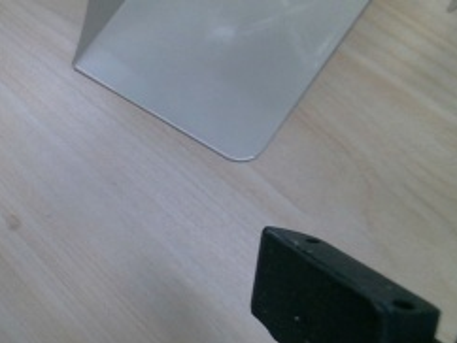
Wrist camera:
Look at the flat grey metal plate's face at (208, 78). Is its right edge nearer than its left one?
No.
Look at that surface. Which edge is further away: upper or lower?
Upper.
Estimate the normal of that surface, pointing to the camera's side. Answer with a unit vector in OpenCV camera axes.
x=0.20, y=-0.32, z=-0.92
